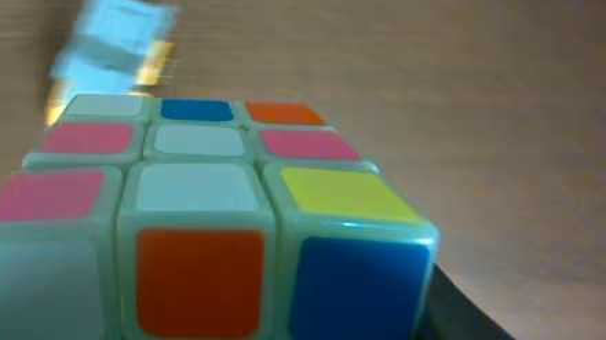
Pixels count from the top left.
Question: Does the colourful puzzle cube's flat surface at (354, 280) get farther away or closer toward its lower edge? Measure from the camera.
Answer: farther away

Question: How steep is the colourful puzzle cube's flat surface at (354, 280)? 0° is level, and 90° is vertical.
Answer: 22 degrees

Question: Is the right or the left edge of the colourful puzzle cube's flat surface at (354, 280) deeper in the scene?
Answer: right

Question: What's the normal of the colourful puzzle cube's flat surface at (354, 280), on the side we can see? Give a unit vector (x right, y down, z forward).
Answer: (0.21, 0.44, -0.87)

